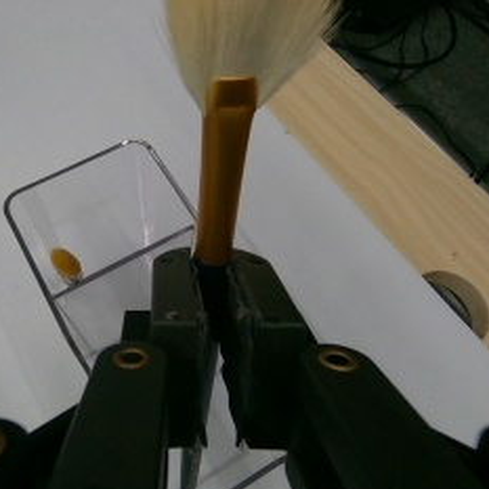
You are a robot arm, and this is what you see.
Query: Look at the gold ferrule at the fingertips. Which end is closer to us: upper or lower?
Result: upper
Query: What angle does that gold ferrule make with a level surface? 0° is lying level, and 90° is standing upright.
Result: 60 deg
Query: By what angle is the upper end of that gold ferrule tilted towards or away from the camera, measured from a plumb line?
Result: 30 deg away
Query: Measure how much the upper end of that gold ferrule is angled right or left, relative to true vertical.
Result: 6 deg left
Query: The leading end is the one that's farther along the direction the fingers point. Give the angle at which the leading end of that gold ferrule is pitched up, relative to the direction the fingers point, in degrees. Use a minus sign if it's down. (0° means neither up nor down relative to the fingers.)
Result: -73
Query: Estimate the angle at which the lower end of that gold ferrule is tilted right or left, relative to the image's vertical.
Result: 6 deg left
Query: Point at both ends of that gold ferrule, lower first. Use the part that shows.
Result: <212, 265> and <232, 77>
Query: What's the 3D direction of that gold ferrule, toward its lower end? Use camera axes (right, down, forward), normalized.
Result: x=-0.12, y=0.83, z=0.55
